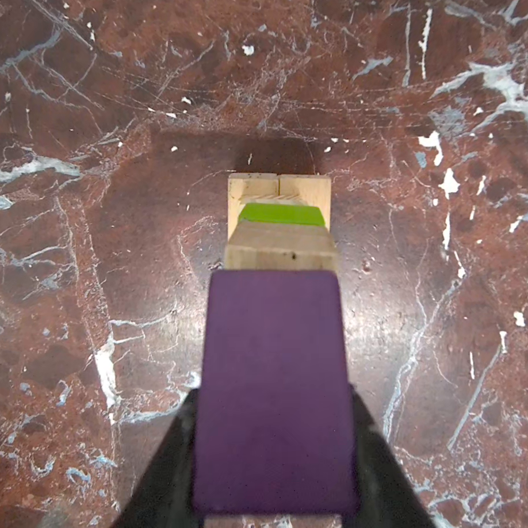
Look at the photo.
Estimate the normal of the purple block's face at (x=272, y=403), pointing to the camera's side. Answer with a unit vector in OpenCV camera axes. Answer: [0.00, -0.46, -0.89]
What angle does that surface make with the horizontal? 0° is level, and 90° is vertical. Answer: 46 deg.
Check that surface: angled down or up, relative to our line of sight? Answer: Up.
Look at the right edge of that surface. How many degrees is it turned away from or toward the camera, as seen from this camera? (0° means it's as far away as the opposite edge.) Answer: Away by 1 deg.
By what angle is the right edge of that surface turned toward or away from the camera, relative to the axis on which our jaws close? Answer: 0 deg.
